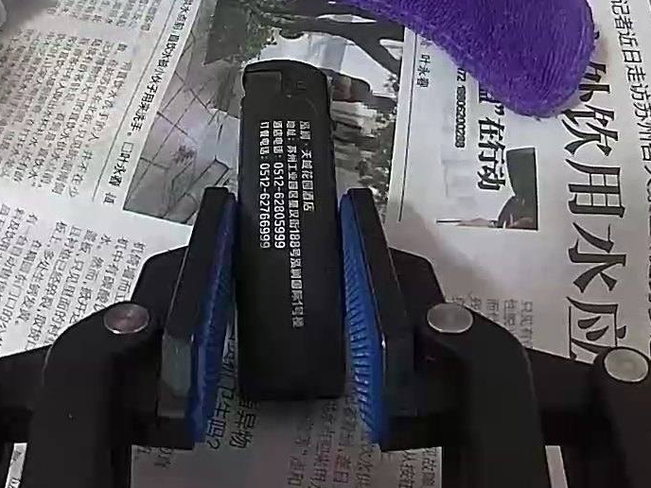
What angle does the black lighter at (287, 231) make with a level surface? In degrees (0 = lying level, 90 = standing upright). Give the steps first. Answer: Ends: lower (290, 401); upper (284, 60)
Axis, upper to lower (right, down, forward): x=0.05, y=0.94, z=-0.35
Up: x=0.05, y=-0.39, z=-0.92
Result: 2 degrees.
